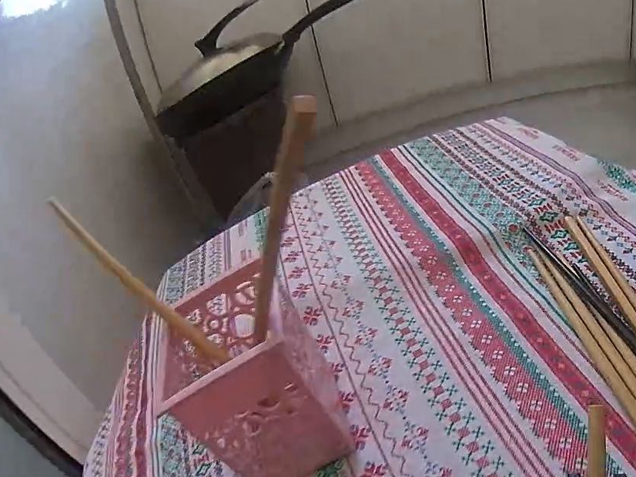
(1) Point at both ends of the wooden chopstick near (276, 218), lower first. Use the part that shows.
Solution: (260, 345) and (308, 95)
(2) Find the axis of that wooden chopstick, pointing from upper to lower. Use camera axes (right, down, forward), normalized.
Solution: x=-0.17, y=0.64, z=0.75
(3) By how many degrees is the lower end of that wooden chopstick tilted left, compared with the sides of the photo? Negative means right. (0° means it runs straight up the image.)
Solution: 11
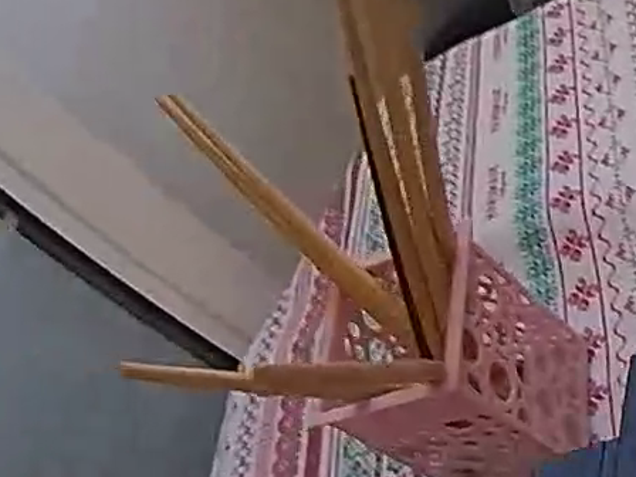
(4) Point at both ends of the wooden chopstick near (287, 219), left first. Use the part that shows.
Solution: (163, 95) and (417, 337)
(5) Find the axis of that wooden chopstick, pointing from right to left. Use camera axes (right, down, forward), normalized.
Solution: x=-0.73, y=-0.66, z=0.17
